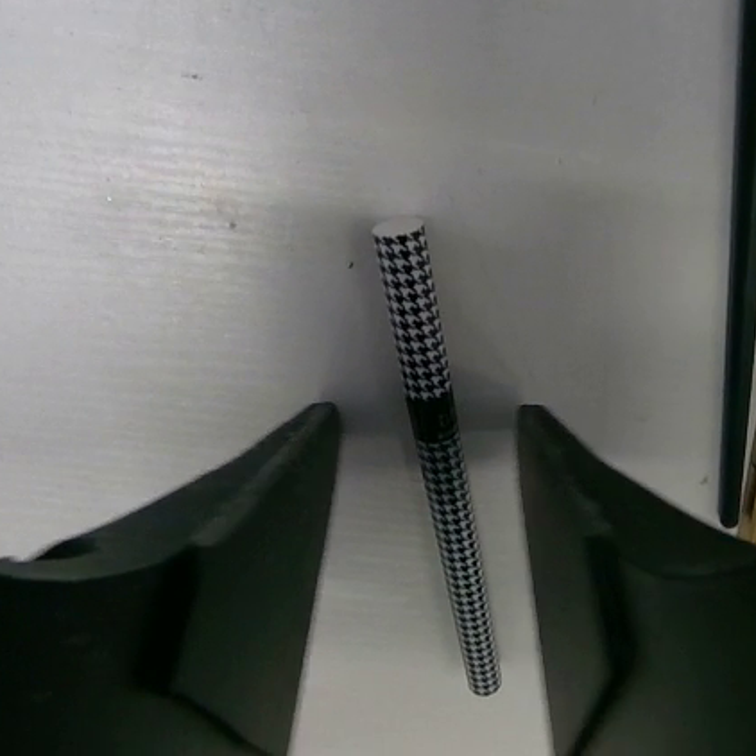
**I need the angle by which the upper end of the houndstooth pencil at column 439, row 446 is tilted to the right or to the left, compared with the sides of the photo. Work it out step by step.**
Ends: upper column 395, row 218; lower column 487, row 696
Result: 11° left.

